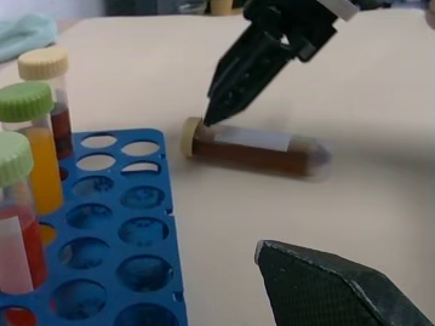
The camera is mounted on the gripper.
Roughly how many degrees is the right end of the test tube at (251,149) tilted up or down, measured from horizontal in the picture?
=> 10 degrees down
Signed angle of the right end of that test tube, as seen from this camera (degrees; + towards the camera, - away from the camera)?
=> 10
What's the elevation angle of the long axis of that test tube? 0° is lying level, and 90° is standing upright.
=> 3 degrees
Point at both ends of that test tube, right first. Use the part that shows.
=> (328,162) and (181,137)
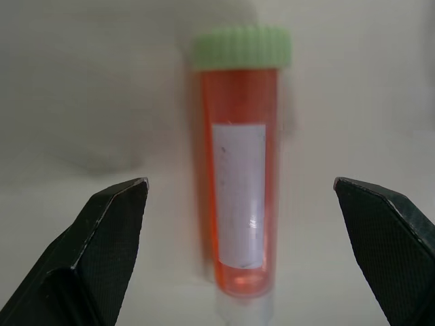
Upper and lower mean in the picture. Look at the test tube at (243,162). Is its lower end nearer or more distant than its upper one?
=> More distant
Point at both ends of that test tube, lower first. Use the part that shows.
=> (247,297) and (238,26)
